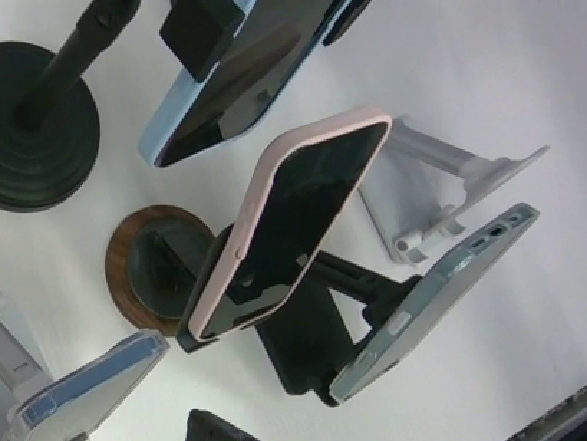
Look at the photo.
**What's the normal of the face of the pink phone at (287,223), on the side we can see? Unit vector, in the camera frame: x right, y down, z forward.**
x=0.65, y=0.64, z=-0.41

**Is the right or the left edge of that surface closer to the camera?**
Left.

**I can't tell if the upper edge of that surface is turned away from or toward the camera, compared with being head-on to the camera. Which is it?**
Toward.

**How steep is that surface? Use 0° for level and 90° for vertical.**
55°.

